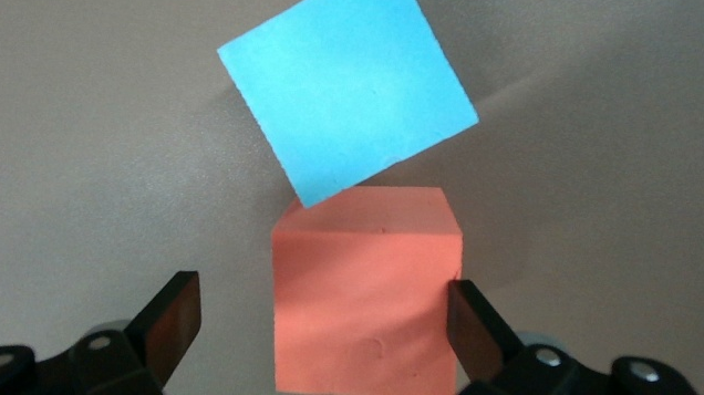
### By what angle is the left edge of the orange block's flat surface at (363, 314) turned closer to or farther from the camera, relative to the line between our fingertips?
farther by 4°

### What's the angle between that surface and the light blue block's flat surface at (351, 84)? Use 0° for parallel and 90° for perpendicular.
2°

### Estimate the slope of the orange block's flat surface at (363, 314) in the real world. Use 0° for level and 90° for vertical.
3°

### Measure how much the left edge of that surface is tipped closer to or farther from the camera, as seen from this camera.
farther by 3°

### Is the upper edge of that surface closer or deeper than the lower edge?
closer

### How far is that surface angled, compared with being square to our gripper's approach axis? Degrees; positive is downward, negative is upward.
0

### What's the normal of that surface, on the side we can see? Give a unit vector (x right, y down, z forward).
(-0.07, 0.24, -0.97)

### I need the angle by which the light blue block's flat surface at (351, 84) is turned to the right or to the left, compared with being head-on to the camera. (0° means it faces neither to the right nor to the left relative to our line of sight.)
left by 5°

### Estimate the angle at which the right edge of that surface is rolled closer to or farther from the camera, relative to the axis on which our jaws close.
closer by 5°

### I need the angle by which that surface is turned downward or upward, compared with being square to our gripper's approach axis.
down by 3°

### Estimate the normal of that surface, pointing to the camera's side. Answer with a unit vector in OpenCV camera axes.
(-0.08, 0.28, -0.96)

